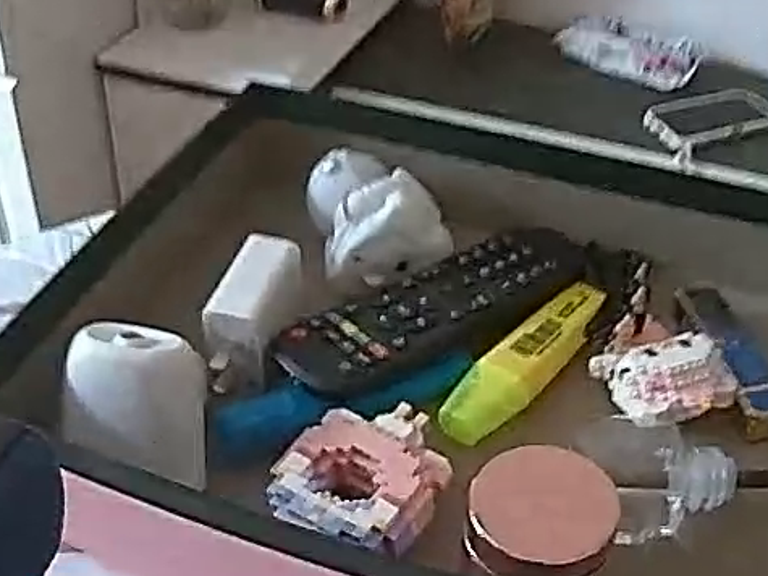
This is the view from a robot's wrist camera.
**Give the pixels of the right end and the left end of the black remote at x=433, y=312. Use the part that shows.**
x=581, y=241 and x=283, y=381

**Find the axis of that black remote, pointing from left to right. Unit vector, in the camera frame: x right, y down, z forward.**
[0.77, -0.34, 0.54]

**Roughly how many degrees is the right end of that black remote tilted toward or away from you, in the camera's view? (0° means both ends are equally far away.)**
Away by 36°.

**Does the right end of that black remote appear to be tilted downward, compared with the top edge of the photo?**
Nope.

